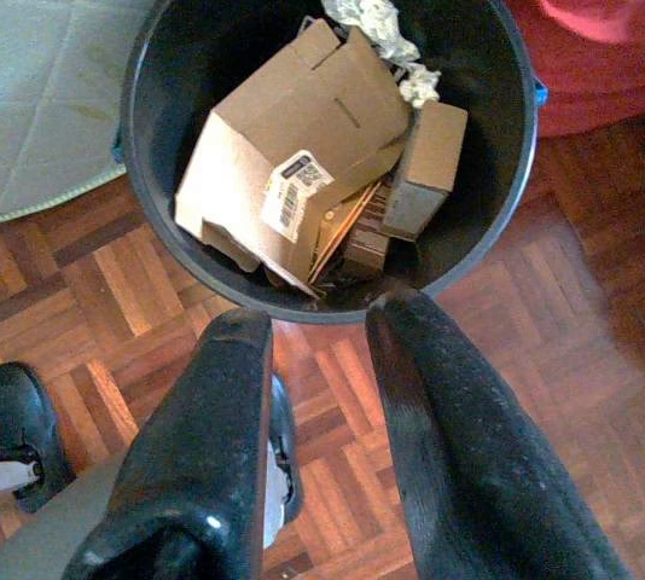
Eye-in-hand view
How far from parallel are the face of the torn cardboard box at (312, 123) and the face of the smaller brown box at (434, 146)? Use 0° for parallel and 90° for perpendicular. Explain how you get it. Normal (right, down, forward): [0.04, 0.74, -0.67]
Other normal: [-0.04, -0.18, -0.98]
Result: 58 degrees
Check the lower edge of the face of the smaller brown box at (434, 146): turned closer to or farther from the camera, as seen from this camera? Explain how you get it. Normal (right, down, forward): [-0.04, -0.18, -0.98]
Result: closer
